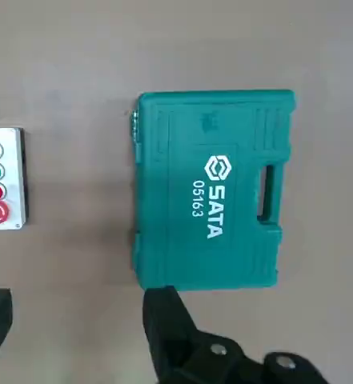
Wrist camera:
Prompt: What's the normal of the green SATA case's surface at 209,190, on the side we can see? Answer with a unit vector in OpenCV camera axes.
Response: (0.27, 0.19, -0.94)

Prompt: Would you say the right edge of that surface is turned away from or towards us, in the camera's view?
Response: away

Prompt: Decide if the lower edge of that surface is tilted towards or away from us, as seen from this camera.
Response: away

